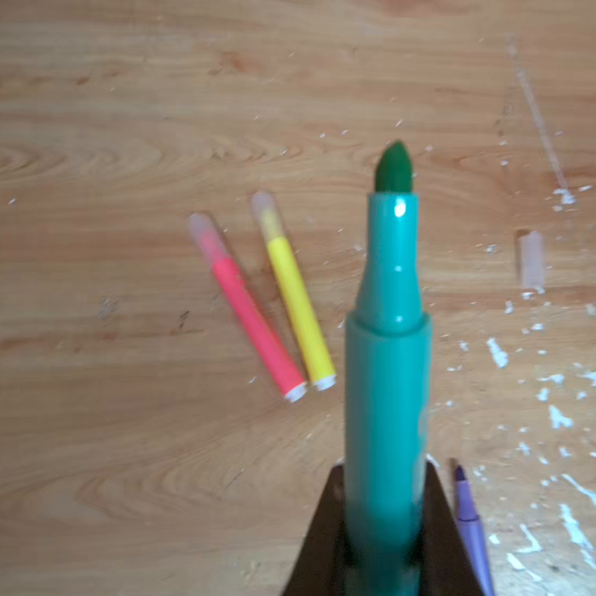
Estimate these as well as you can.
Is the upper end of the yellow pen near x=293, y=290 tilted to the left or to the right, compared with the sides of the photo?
left
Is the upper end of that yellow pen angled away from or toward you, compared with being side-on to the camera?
away
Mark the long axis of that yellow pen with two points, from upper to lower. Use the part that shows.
x=259, y=191 and x=327, y=388
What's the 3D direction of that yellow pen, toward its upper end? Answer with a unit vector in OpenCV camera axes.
x=-0.33, y=-0.90, z=0.28
